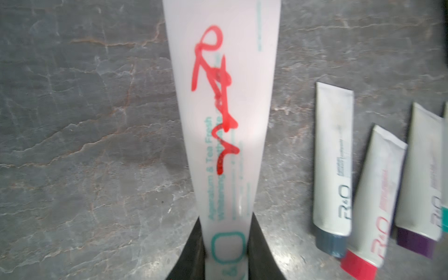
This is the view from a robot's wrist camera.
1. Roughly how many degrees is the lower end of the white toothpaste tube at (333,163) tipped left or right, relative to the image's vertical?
left by 2°
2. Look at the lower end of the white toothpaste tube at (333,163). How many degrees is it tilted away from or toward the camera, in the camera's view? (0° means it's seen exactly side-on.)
toward the camera by 13°
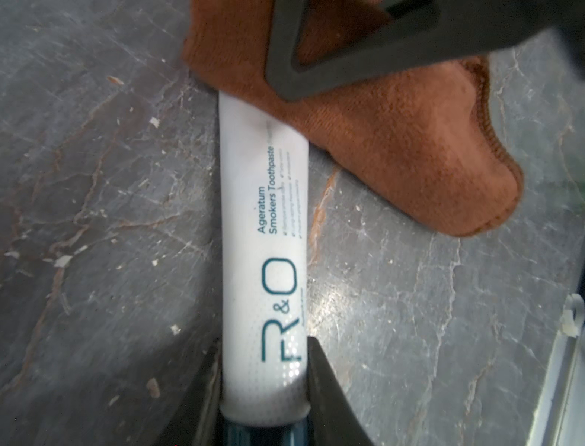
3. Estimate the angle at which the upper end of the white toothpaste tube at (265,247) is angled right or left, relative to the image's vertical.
right by 1°
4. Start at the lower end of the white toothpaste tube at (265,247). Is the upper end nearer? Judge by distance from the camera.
no
